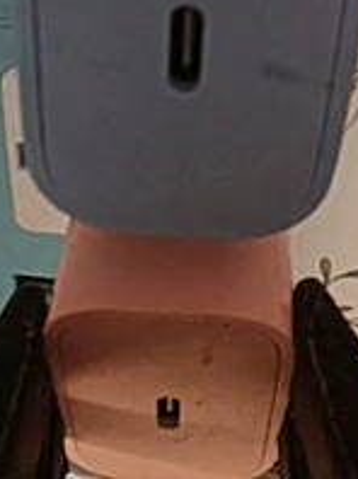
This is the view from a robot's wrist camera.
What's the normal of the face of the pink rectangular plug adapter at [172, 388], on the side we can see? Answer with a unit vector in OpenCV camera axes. (-0.05, 0.64, -0.76)
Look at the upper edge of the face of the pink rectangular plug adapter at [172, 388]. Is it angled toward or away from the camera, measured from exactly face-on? Toward
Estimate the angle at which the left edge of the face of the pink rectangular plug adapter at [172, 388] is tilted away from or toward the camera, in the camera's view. Away by 5 deg
